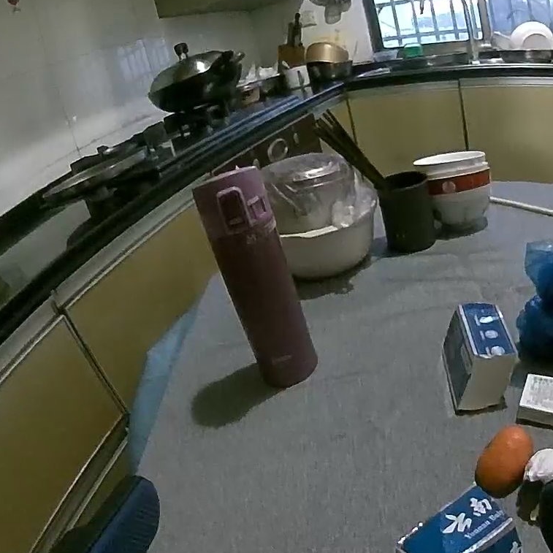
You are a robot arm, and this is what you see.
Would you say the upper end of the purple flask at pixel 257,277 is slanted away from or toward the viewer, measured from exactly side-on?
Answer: toward
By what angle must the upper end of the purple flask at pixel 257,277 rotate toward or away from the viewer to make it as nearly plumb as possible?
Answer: turn it away from the viewer by 1°
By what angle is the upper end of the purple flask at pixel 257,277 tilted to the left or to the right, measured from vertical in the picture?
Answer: left by 20°
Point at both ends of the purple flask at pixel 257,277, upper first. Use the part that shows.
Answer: 221,171 and 296,384
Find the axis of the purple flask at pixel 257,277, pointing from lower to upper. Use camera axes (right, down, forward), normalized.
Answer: [-0.28, -0.84, -0.47]
